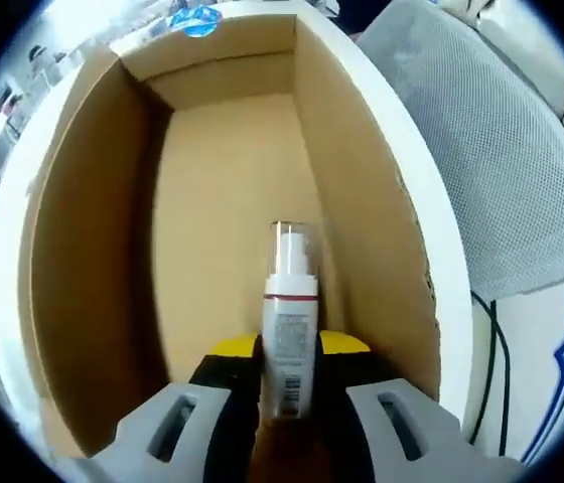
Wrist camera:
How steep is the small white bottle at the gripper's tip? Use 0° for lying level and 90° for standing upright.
9 degrees

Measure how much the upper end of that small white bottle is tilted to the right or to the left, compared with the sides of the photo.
1 degree right

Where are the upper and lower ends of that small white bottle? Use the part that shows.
x=290, y=222 and x=288, y=420

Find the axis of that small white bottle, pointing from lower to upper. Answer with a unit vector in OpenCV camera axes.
[0.02, -0.92, 0.40]

